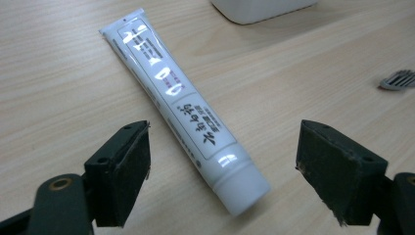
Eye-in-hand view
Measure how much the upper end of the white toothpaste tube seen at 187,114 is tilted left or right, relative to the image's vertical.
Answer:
Left by 36 degrees.
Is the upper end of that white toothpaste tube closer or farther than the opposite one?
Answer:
Farther.
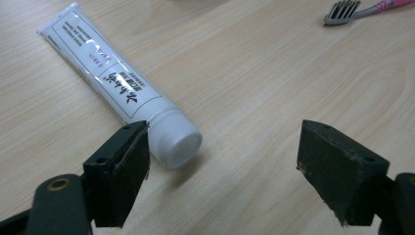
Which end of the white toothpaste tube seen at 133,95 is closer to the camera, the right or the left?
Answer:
Right.
